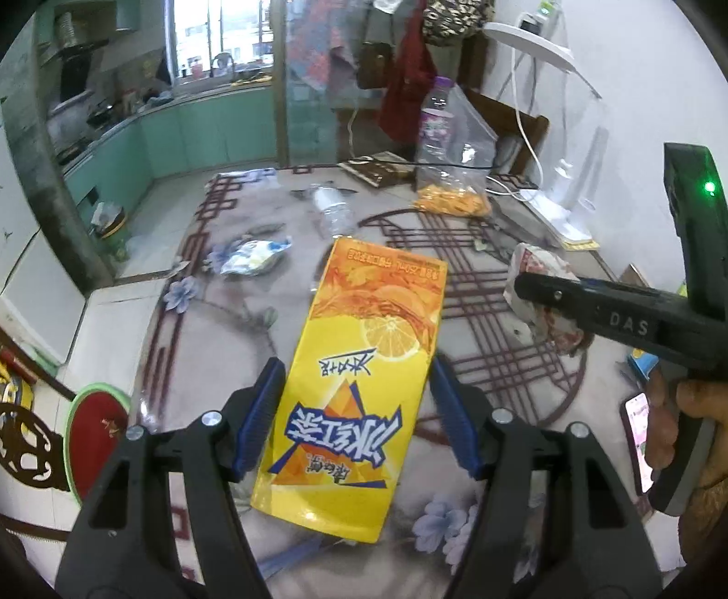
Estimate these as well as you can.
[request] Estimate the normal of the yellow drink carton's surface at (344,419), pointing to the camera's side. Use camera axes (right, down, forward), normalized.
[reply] (0.01, -0.45, -0.89)
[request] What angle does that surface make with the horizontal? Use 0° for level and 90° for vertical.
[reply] 13°
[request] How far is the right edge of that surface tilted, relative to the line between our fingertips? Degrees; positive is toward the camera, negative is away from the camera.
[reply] 1
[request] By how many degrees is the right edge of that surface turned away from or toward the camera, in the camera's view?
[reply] 3° toward the camera
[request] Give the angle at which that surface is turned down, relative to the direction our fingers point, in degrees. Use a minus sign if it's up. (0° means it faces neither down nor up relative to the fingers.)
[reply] -44
